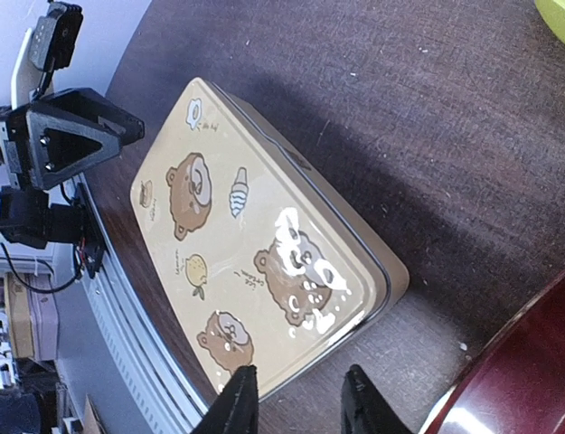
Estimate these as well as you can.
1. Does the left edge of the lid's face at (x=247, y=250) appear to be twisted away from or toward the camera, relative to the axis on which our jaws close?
Away from the camera
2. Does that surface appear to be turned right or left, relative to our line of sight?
Left
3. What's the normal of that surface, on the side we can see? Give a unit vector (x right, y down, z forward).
(-0.61, -0.10, -0.78)
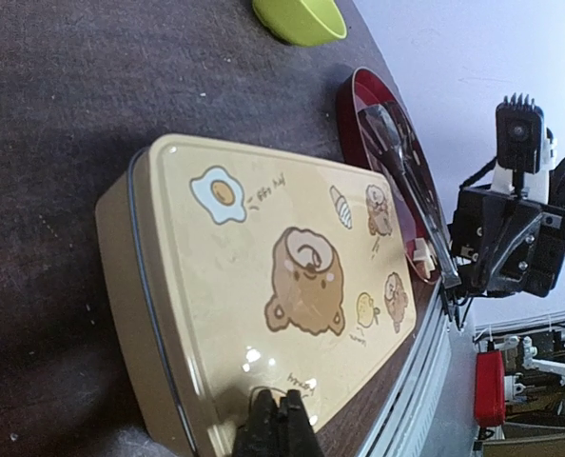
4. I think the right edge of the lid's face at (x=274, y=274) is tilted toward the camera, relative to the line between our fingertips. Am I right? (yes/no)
No
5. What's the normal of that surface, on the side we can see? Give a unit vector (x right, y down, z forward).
(0.75, -0.23, -0.62)
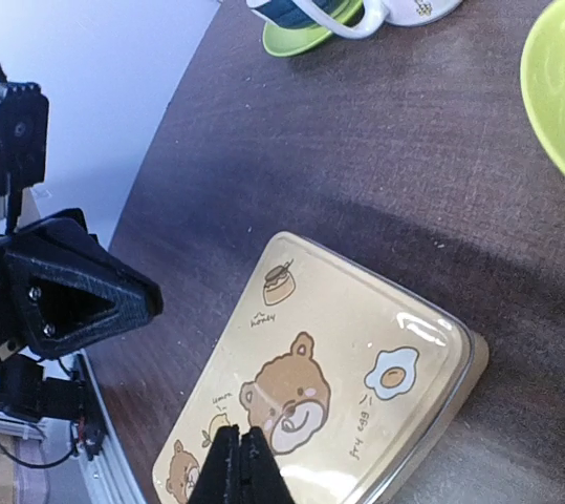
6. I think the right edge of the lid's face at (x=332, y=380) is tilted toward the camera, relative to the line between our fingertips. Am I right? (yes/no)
Yes
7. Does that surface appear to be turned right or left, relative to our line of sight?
Left
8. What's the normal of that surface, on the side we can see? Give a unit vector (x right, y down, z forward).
(-0.68, -0.30, -0.66)
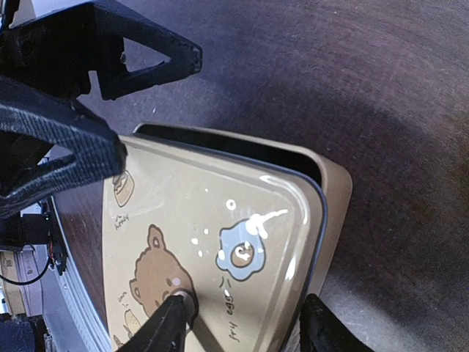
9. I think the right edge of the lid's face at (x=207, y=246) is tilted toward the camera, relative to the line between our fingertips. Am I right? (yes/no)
Yes
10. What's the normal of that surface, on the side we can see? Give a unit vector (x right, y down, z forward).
(-0.56, 0.04, -0.83)
